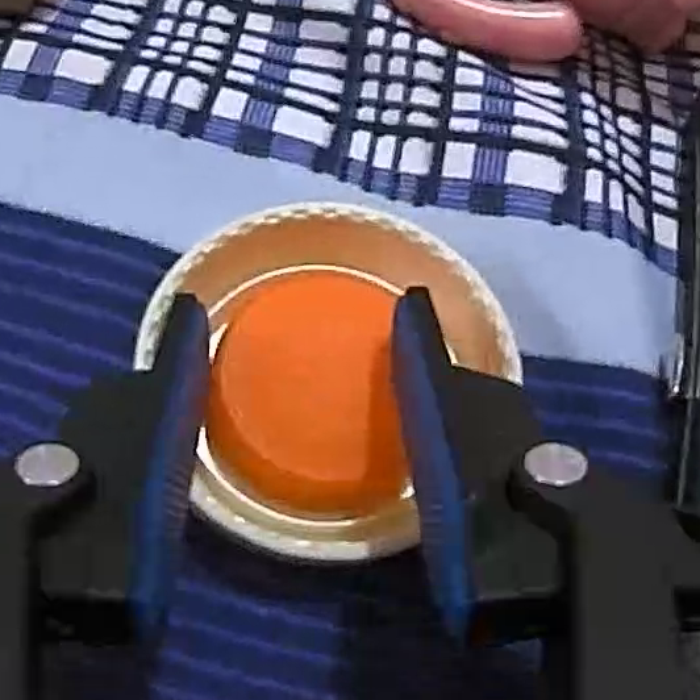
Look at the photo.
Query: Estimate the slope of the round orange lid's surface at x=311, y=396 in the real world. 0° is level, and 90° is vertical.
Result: 4°
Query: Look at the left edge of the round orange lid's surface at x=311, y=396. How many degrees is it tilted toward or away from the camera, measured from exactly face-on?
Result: 1° toward
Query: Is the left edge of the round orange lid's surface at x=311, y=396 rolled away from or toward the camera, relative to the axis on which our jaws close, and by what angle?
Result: 0°
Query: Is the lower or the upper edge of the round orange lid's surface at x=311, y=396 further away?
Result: upper
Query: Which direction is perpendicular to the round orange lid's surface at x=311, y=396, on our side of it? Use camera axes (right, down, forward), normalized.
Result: (0.06, -0.34, -0.94)
